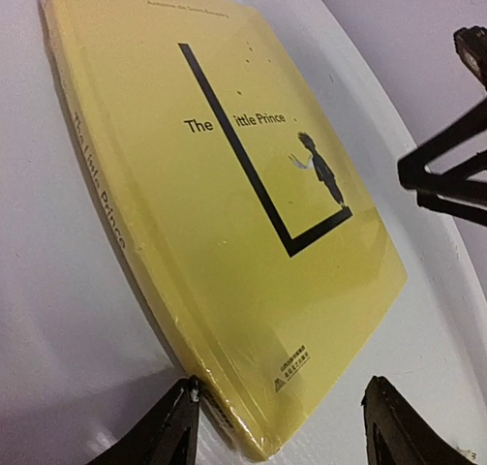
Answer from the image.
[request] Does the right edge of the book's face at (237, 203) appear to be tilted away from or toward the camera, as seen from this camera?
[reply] Away.
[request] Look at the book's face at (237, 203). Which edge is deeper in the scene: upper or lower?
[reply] Upper.
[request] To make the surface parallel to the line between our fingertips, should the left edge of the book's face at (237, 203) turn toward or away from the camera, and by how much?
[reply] Turn it away from the camera by 43°.
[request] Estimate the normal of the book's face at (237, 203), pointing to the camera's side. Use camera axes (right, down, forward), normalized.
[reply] (0.60, -0.32, -0.73)
